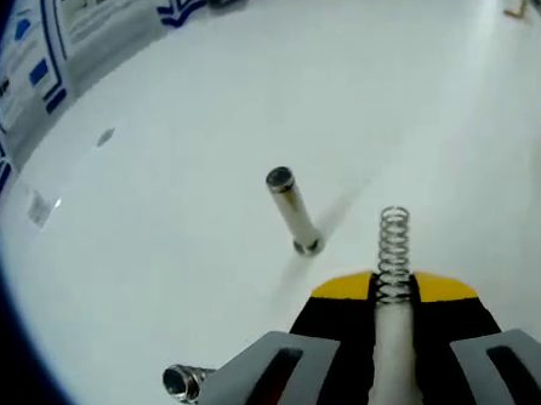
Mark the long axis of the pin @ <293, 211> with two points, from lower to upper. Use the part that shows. <315, 253> and <275, 168>
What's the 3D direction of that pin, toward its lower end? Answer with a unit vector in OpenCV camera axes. (0.31, 0.57, 0.76)
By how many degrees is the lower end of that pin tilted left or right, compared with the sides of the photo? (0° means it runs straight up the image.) Right by 25°
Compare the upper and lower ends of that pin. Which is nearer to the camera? The upper end
